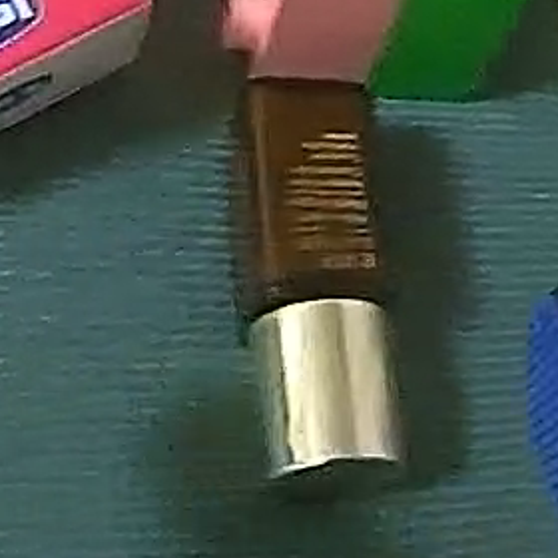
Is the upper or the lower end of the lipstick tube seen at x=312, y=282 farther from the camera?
Upper
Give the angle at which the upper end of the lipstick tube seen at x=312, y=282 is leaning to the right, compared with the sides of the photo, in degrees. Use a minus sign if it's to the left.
-7
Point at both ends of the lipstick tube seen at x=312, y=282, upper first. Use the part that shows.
x=286, y=74 and x=336, y=489
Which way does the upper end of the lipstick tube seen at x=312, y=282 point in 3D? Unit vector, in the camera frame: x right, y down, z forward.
(-0.10, -0.94, 0.33)
